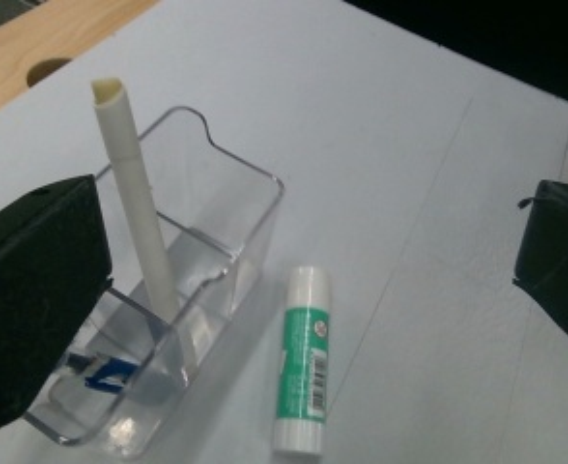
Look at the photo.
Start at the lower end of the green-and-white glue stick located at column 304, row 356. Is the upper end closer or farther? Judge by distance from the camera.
farther
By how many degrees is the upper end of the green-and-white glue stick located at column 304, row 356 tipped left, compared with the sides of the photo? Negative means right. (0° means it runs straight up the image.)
-5
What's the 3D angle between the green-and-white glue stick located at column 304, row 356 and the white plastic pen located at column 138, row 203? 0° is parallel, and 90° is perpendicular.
65°
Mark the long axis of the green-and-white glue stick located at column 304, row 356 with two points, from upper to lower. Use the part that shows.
column 312, row 267 and column 295, row 456
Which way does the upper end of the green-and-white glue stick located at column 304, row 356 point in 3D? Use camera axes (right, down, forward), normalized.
(0.11, -0.84, 0.54)
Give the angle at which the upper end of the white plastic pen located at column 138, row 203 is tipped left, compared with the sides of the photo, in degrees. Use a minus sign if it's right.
15
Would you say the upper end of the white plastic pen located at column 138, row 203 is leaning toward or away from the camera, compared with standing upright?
away from the camera
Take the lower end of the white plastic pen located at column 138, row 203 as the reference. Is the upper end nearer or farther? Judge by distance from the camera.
nearer
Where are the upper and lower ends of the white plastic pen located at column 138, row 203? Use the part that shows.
column 104, row 79 and column 170, row 319
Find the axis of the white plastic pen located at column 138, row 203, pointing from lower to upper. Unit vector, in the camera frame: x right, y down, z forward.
(-0.06, -0.85, -0.53)
